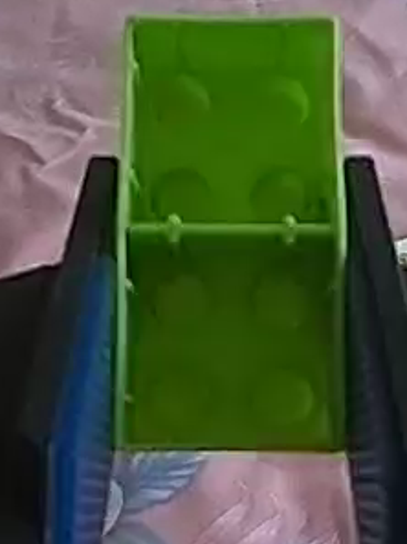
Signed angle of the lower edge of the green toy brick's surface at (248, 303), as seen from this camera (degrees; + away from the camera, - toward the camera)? -1
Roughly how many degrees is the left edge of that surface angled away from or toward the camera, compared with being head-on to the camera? 1° away from the camera.
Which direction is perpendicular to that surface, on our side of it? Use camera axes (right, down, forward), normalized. [-0.06, -0.05, -1.00]
